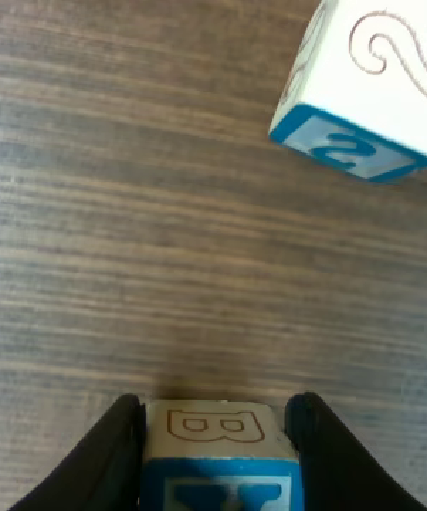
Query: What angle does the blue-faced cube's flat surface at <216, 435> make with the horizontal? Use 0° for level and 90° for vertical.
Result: 90 degrees.
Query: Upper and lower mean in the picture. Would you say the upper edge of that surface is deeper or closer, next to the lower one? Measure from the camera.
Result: Deeper.
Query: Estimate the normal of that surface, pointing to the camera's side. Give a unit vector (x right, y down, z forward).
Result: [0.07, -1.00, 0.00]
